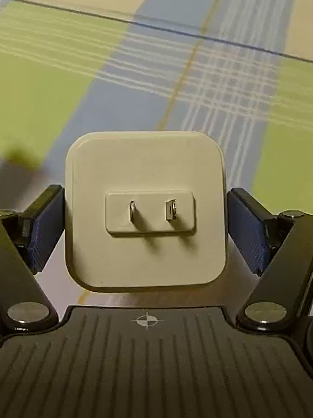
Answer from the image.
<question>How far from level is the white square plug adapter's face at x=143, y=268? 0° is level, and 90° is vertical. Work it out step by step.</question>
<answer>Normal (right, down, forward): [0.10, -0.07, -0.99]
Up: [-0.05, -0.39, -0.92]
Result: 21 degrees</answer>
